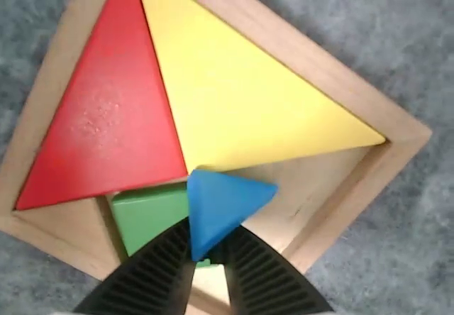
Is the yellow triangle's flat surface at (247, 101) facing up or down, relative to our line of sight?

down

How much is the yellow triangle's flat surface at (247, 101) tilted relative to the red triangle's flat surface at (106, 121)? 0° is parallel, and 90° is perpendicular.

4°

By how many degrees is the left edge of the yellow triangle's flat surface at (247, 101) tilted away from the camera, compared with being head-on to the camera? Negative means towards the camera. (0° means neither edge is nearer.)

1

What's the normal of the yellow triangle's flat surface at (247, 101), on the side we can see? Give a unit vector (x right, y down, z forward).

[-0.08, 0.36, -0.93]

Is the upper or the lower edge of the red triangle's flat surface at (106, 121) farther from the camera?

lower

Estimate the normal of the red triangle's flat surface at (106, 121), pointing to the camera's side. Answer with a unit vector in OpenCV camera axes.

[-0.02, 0.33, -0.95]

